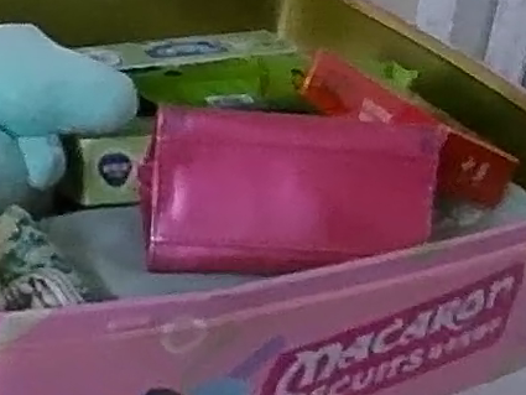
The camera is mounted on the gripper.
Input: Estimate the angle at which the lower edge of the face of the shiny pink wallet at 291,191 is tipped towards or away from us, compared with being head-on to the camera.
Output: away from us by 1 deg
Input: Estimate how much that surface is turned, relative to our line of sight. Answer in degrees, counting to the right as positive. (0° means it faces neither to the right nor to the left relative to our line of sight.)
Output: 14
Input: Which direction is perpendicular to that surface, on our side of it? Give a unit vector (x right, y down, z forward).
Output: [0.22, 0.02, -0.98]
